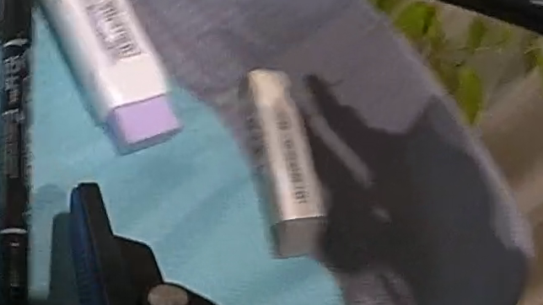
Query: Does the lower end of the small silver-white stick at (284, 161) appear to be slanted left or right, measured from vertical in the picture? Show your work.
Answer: Ends: lower (303, 256); upper (260, 67)
Result: right
